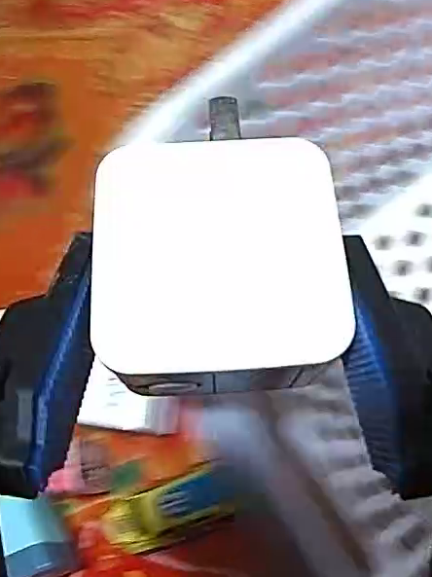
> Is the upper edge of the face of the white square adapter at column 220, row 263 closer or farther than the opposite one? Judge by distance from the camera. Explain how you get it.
Normal (right, down, forward): [0.02, -0.32, -0.95]
Result: farther
